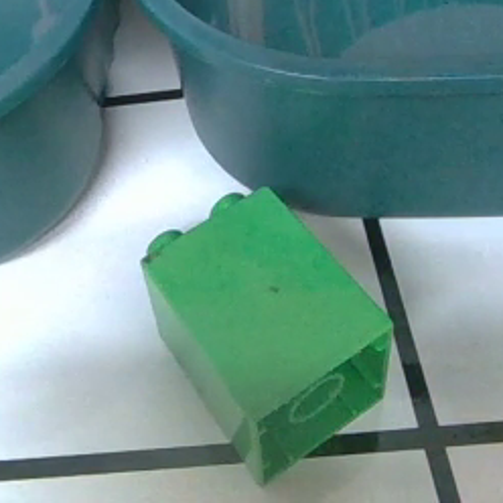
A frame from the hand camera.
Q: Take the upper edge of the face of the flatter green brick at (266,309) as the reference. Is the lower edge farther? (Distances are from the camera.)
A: No.
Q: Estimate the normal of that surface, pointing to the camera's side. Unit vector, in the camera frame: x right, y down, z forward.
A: [-0.03, -0.51, -0.86]
